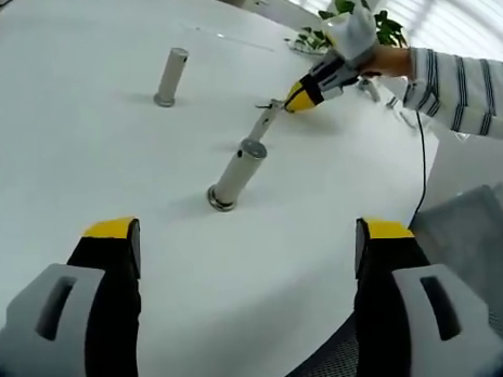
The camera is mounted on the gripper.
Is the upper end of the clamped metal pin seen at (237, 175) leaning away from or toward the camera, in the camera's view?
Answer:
toward
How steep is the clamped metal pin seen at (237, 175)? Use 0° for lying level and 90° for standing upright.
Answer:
89 degrees
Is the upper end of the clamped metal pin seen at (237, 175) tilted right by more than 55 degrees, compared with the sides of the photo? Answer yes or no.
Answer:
no
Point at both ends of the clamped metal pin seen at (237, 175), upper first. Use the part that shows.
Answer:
(259, 142) and (214, 208)
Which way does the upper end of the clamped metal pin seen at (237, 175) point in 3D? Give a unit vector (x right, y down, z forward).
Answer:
x=0.45, y=-0.57, z=-0.69
